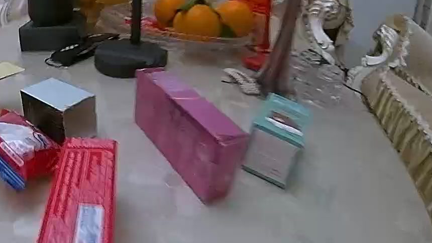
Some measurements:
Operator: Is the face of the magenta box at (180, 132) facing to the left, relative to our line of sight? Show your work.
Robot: Normal (right, down, forward): x=-0.76, y=0.12, z=-0.63
Result: yes
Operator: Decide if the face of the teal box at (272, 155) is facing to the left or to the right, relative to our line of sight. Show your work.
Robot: Normal (right, down, forward): x=-0.33, y=0.37, z=-0.87
Result: left
